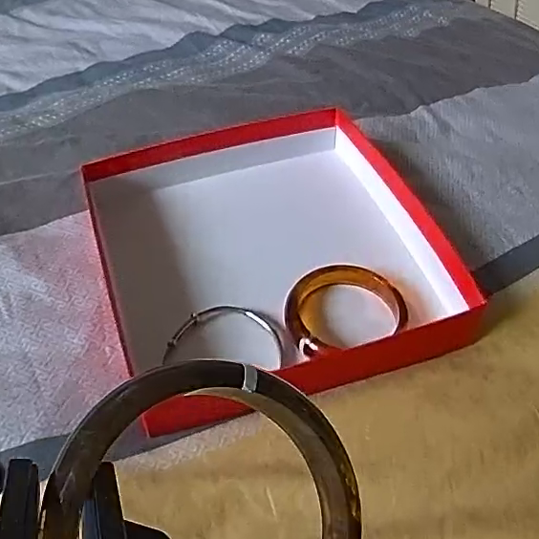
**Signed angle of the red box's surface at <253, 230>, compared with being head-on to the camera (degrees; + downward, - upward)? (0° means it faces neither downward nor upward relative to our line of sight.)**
-47

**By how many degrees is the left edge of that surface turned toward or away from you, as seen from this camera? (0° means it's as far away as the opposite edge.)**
0 degrees.

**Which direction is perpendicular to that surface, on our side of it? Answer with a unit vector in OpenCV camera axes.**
x=0.03, y=-0.69, z=-0.73

